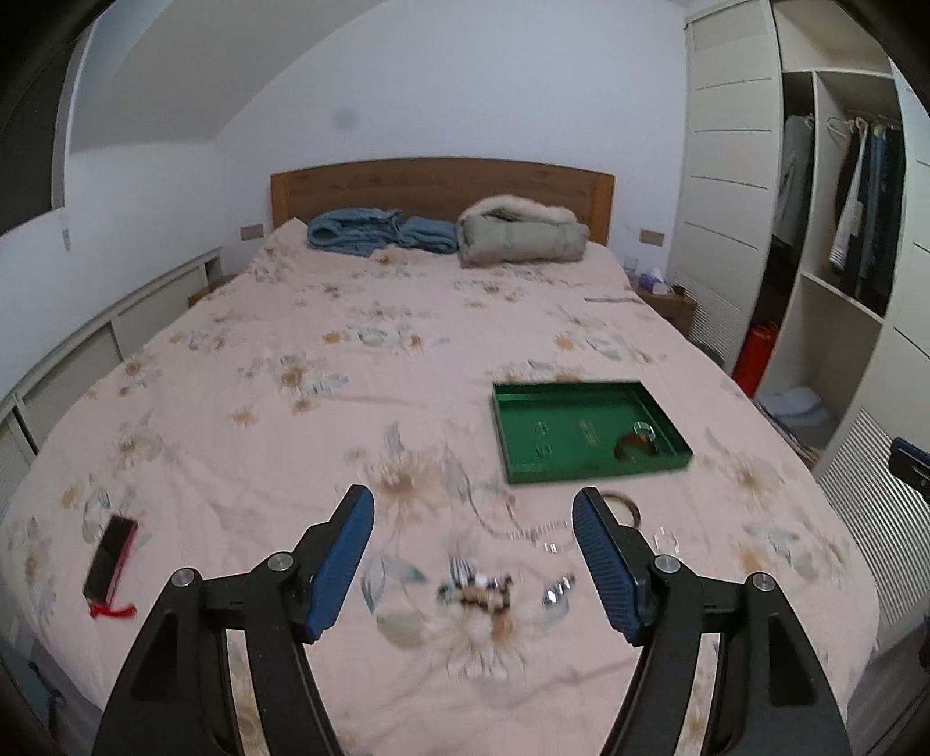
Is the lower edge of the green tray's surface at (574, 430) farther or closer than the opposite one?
Closer
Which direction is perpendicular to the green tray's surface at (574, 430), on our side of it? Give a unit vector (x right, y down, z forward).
[0.02, -0.85, -0.52]
